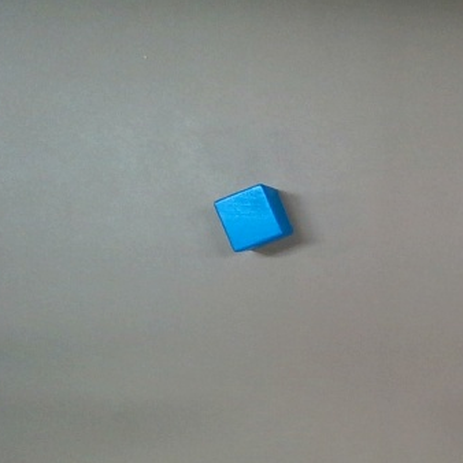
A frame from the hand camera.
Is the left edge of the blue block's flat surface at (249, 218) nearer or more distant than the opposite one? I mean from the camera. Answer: more distant
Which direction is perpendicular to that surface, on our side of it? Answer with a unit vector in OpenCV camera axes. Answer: x=-0.29, y=0.03, z=-0.96
